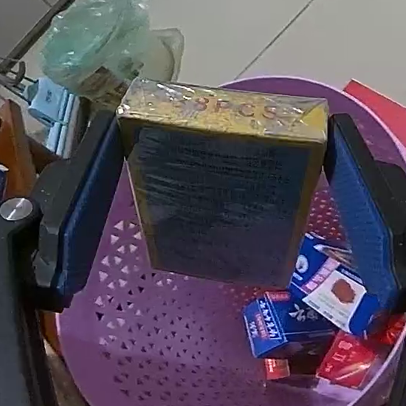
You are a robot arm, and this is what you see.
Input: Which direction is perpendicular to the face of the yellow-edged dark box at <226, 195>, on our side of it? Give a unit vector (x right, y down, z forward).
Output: (-0.19, 0.77, -0.60)
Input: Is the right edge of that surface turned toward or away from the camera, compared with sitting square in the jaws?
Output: toward
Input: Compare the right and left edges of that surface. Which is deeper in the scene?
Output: left
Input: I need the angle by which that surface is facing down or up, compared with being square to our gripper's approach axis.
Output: down by 12°
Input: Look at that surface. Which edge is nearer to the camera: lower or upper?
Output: upper
